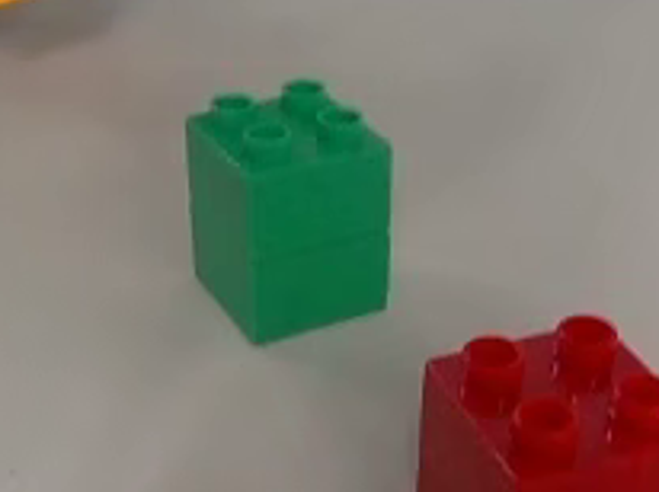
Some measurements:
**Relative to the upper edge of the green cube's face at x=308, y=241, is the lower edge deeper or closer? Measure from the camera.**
deeper

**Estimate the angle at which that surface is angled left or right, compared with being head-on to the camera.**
31° right

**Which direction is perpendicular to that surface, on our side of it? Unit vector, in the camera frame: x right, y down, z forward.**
[0.48, 0.43, -0.76]

